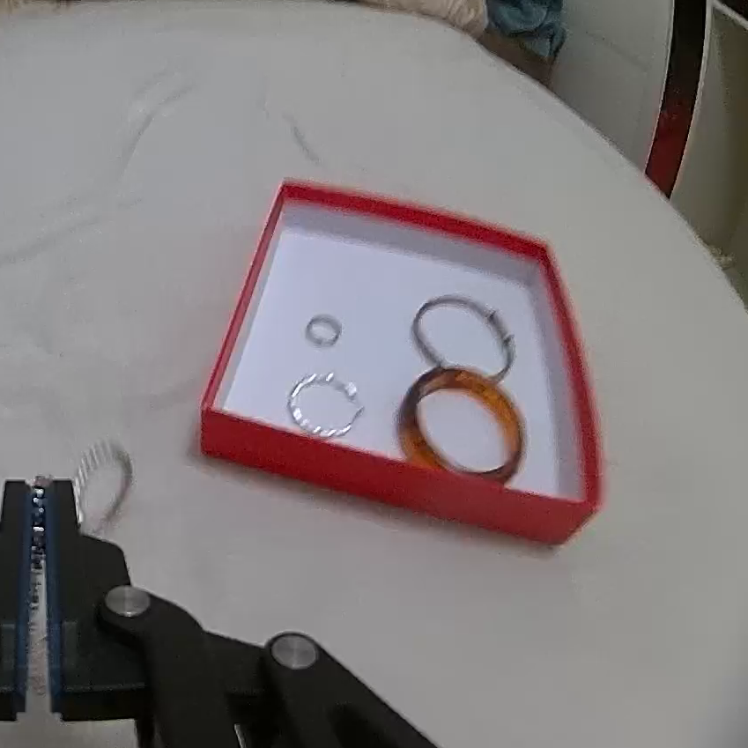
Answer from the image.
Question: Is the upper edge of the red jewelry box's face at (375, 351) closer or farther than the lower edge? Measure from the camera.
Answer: Farther.

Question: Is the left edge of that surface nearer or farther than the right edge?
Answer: Nearer.

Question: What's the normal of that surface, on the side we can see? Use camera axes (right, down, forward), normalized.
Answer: x=0.23, y=-0.65, z=-0.72

